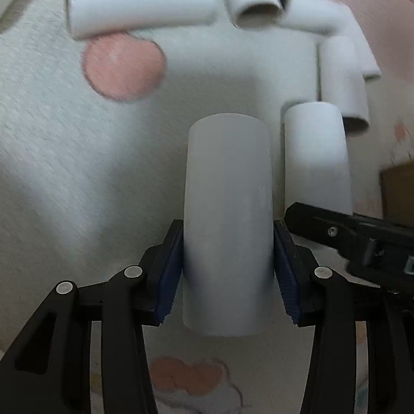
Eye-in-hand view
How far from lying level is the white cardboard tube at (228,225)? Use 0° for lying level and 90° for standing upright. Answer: 0°.
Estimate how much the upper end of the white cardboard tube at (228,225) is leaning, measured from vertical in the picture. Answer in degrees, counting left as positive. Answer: 0
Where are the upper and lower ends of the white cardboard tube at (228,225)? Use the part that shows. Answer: (229,114) and (227,336)
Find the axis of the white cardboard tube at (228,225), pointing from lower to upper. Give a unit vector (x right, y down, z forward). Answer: x=0.02, y=-1.00, z=0.06
